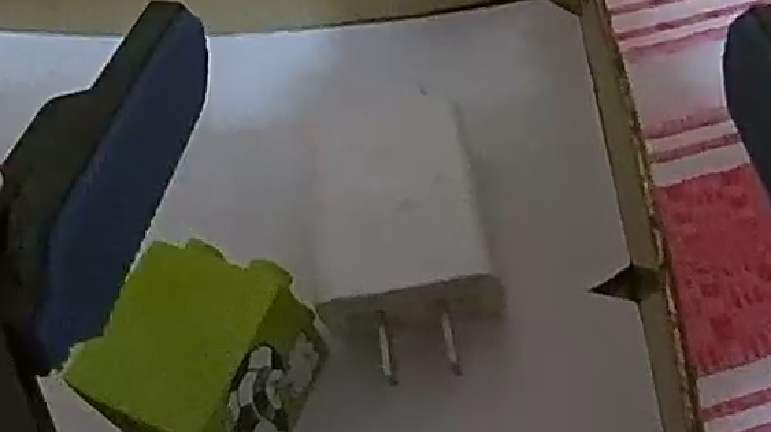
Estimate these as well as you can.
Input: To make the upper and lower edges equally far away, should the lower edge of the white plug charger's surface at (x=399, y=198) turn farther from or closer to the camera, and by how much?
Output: turn it farther from the camera by 34°
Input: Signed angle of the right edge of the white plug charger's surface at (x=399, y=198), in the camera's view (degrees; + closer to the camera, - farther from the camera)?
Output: 13
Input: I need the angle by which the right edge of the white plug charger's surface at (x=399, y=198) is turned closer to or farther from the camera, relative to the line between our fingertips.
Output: closer by 8°
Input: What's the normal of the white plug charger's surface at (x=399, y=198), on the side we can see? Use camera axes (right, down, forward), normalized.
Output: x=-0.20, y=-0.53, z=-0.83
